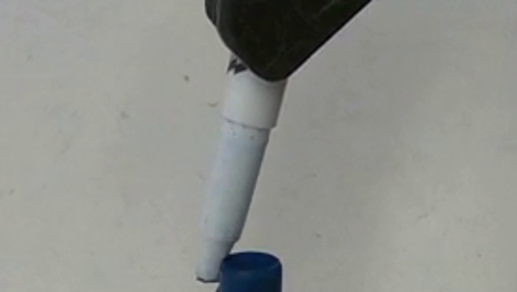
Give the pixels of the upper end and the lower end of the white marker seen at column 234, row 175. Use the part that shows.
column 261, row 66 and column 207, row 282
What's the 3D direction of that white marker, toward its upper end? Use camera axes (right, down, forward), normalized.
(0.23, -0.88, -0.41)
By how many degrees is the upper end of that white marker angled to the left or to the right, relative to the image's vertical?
right by 14 degrees
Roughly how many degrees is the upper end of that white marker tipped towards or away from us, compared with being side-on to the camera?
towards by 27 degrees
